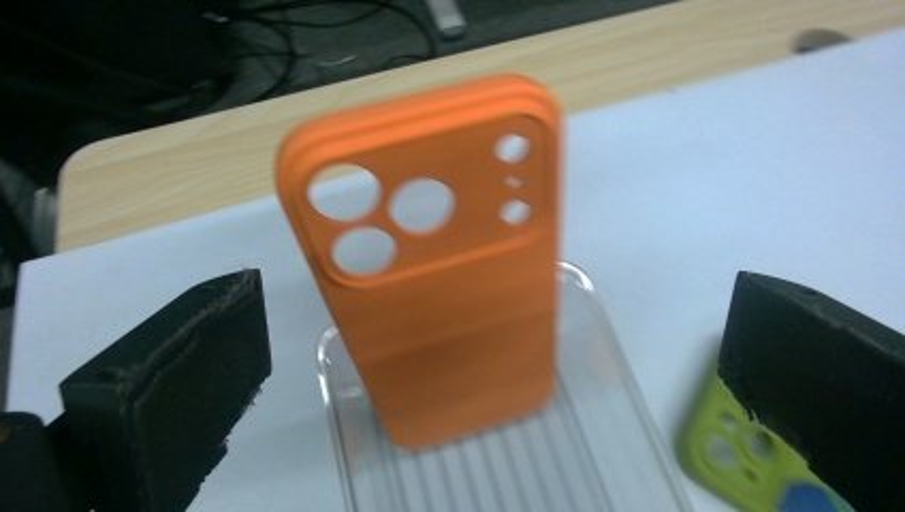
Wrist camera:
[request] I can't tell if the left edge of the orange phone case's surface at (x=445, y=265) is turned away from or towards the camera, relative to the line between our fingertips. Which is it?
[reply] Towards
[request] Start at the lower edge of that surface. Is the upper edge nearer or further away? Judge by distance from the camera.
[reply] Nearer
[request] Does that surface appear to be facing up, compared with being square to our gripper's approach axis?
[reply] No
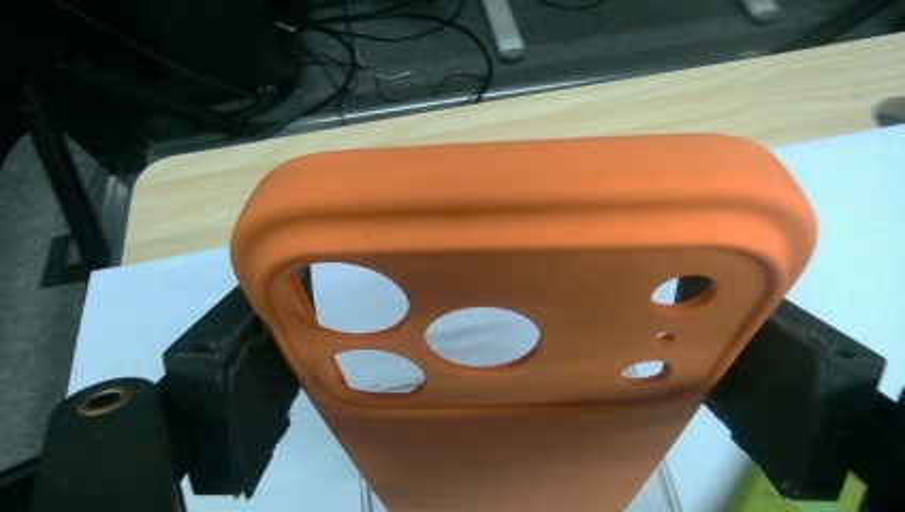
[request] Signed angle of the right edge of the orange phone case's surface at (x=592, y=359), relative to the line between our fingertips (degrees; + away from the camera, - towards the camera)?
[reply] -1
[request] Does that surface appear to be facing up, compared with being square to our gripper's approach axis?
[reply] No
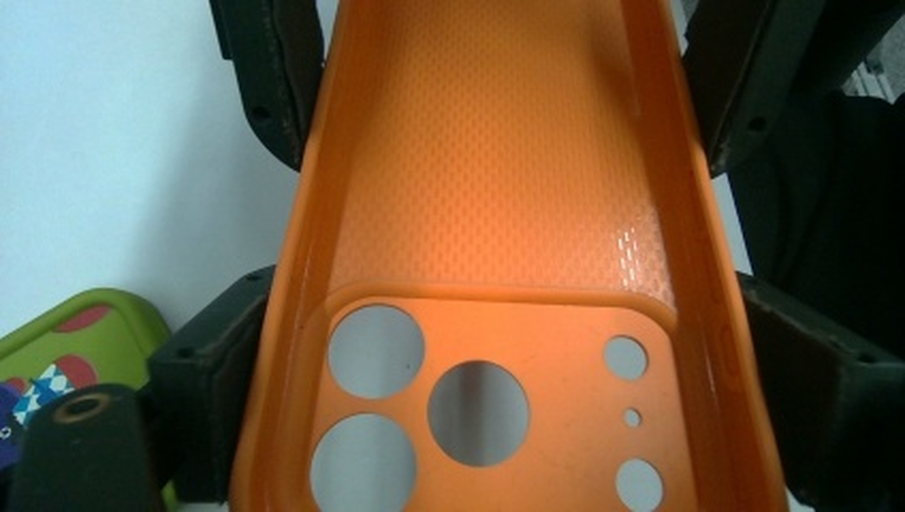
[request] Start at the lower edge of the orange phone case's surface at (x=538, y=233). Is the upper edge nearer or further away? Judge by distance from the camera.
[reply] Further away
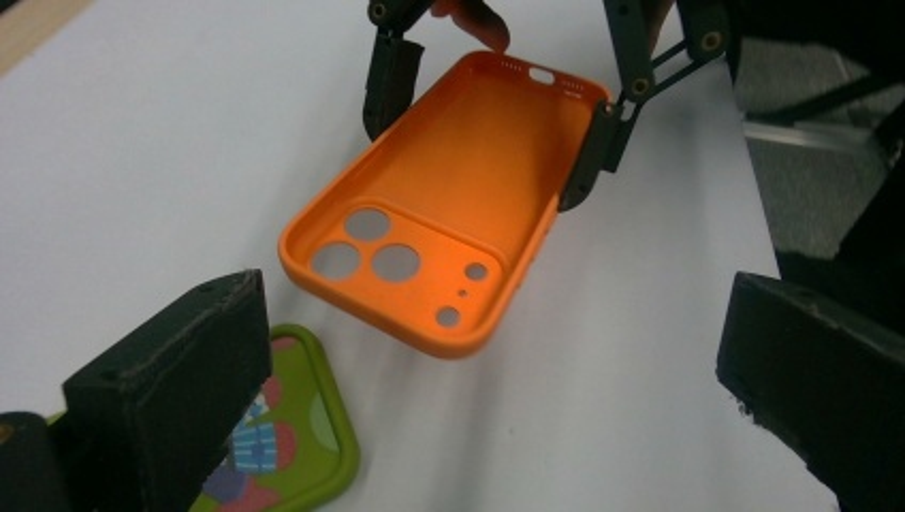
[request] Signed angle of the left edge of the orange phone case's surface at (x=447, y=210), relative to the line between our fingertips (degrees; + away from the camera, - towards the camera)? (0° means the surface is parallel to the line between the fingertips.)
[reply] -4
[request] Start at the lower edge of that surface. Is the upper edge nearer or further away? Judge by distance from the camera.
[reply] Further away
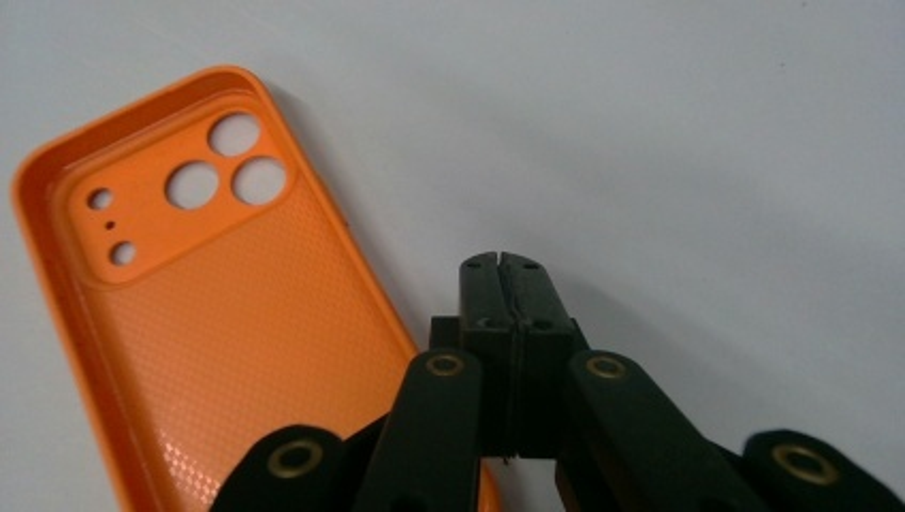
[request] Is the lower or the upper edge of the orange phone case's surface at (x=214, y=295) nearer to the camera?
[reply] Lower
